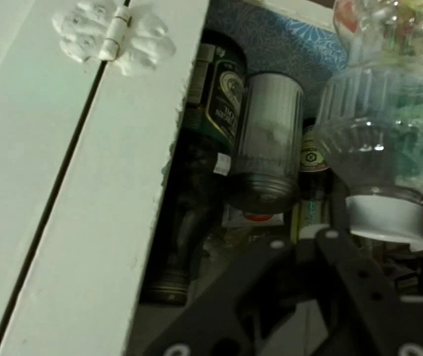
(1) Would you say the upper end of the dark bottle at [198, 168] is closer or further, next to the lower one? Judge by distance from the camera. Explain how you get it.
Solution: Ends: upper [232, 38]; lower [162, 304]
Axis, lower to upper (right, down, forward): [0.22, -0.93, 0.28]
Result: Further
